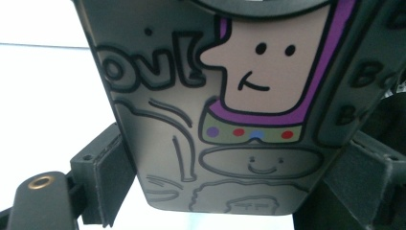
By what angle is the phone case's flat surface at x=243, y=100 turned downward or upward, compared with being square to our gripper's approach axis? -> Downward by 22°.
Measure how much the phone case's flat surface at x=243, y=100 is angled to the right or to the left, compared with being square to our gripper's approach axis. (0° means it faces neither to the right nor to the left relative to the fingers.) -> To the left by 3°.
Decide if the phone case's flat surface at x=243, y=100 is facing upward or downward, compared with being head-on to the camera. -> Downward.
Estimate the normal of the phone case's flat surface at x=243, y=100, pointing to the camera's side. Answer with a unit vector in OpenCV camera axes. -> (-0.06, 0.63, -0.77)
